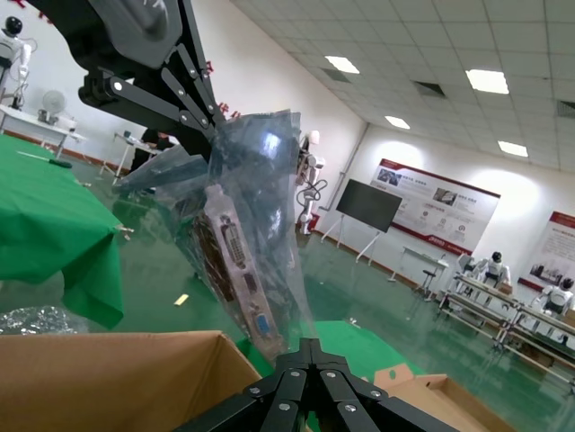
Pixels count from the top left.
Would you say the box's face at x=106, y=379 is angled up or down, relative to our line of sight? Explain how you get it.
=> Normal (right, down, forward): x=0.73, y=0.11, z=-0.68
Result: Down
